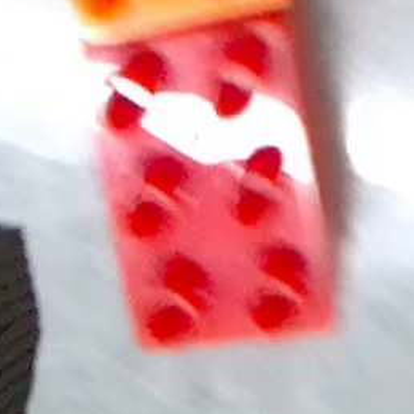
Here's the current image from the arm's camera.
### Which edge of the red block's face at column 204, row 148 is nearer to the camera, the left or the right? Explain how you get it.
Normal (right, down, forward): (-0.16, 0.54, -0.83)
Result: right

